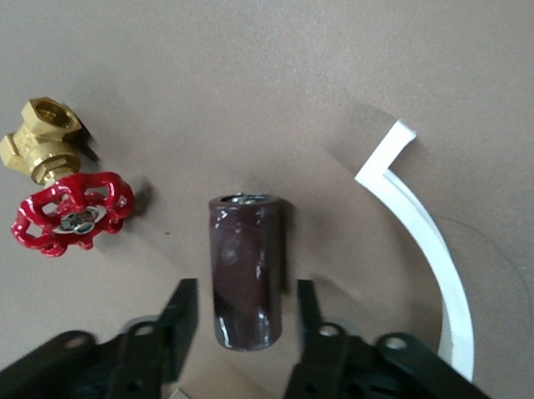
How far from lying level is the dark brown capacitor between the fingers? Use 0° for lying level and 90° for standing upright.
2 degrees
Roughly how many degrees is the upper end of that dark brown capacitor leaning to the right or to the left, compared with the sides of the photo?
3 degrees left
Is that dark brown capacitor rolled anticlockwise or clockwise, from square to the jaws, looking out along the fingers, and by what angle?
1 degree anticlockwise
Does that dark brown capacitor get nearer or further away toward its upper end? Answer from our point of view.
nearer
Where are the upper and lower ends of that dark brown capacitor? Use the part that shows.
241,194 and 249,350
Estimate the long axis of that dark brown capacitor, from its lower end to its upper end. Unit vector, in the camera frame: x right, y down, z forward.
(-0.04, -0.99, -0.14)
